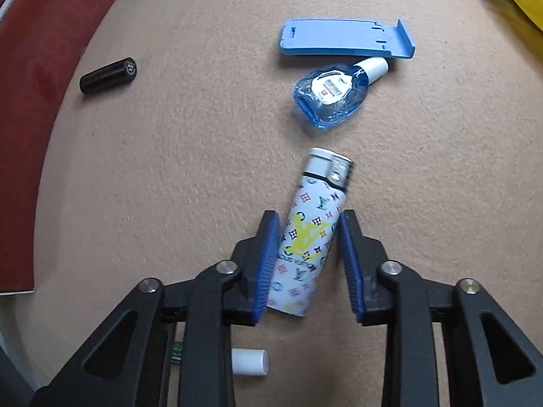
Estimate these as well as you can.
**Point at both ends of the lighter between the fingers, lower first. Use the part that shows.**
(283, 311) and (333, 152)

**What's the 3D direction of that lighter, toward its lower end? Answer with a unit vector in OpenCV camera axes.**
(-0.31, 0.95, -0.02)

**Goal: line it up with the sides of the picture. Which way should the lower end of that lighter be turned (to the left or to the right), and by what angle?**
Turn it 18° to the right.

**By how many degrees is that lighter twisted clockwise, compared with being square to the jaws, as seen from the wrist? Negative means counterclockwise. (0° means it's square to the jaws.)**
20

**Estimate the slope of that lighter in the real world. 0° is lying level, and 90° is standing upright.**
0°.

